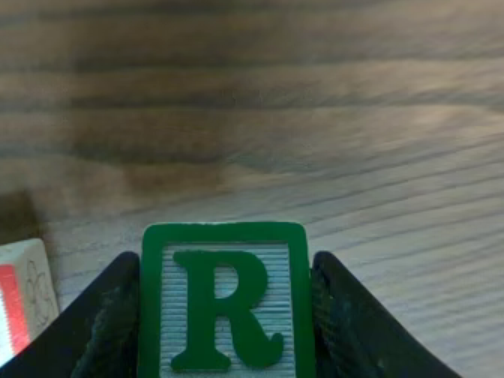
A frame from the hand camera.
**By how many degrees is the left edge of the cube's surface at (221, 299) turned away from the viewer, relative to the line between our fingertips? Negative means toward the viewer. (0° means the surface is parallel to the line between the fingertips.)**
0

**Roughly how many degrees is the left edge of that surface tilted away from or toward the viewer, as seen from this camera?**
Toward by 1 degree.

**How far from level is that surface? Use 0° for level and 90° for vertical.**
24 degrees.

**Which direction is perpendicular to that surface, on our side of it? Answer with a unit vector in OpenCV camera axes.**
(0.07, -0.31, -0.95)

